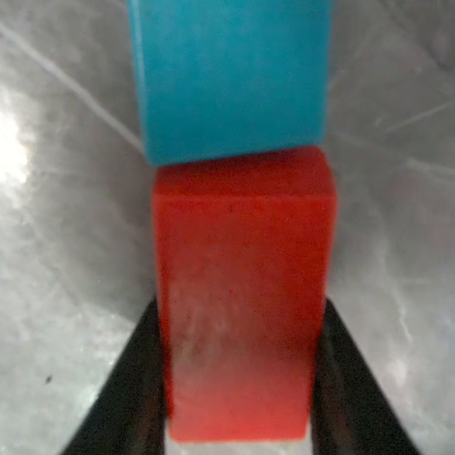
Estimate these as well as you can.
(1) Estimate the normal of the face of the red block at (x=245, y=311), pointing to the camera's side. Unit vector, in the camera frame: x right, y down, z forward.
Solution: x=0.01, y=0.62, z=-0.79
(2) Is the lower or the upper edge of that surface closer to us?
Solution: upper
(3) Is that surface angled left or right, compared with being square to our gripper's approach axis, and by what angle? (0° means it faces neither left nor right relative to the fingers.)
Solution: right by 3 degrees
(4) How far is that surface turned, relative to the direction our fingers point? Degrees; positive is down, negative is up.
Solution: -7
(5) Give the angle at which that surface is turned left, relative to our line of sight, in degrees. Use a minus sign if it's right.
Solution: -4
